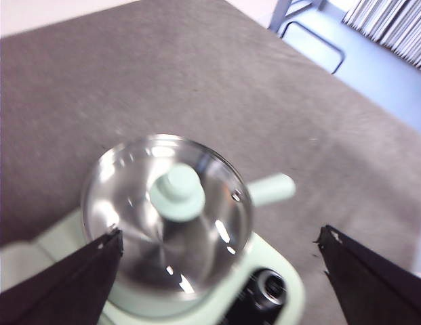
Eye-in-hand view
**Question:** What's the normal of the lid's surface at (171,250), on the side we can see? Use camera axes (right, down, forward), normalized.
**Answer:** [0.28, -0.46, -0.84]

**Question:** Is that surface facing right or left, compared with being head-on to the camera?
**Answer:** Right

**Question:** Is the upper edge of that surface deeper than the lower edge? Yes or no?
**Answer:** Yes

